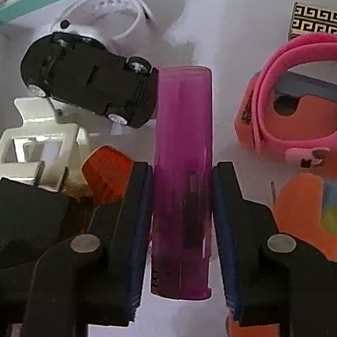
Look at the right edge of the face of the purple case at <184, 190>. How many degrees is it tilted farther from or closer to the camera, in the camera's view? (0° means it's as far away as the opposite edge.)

closer to the camera by 4°

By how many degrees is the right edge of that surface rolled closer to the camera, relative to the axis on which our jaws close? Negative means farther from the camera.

5

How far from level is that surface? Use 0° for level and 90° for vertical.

12°

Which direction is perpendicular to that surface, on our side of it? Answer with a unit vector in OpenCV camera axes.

x=-0.11, y=-0.05, z=-0.99

